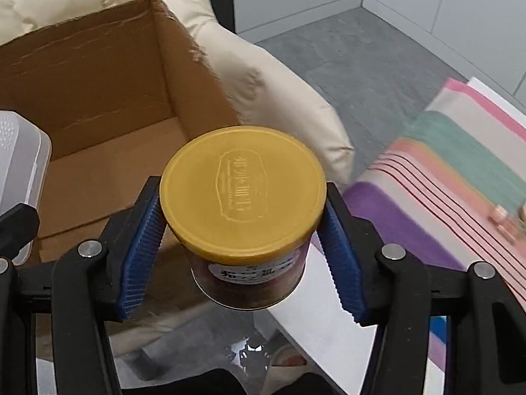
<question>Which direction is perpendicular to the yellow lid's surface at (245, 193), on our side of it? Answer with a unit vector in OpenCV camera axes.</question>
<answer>(0.05, -0.57, -0.82)</answer>
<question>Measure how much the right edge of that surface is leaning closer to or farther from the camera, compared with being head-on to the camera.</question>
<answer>Farther from the camera by 1 deg</answer>
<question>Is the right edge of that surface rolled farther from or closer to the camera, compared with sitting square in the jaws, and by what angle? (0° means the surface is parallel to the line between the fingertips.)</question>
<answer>0 deg</answer>
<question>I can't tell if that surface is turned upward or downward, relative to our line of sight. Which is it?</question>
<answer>Upward</answer>
